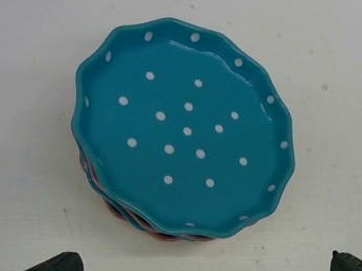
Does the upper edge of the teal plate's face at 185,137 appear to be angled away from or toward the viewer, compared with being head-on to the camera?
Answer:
away
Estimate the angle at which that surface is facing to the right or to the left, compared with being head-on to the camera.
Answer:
21 deg right
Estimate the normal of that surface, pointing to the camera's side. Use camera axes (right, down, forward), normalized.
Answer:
x=0.31, y=-0.41, z=-0.86
